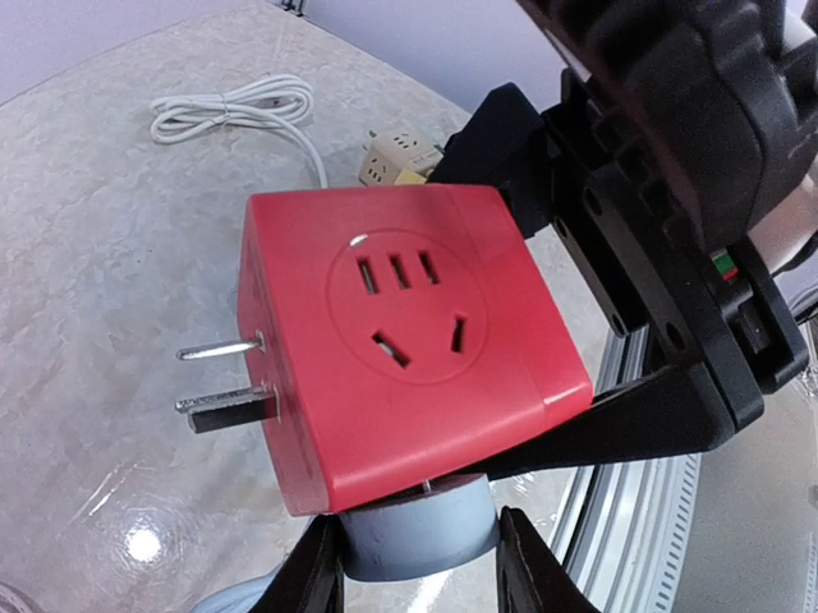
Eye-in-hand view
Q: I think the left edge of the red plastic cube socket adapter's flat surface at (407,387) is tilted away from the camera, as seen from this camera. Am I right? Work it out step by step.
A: Normal (right, down, forward): [0.35, -0.43, -0.83]
Result: No.
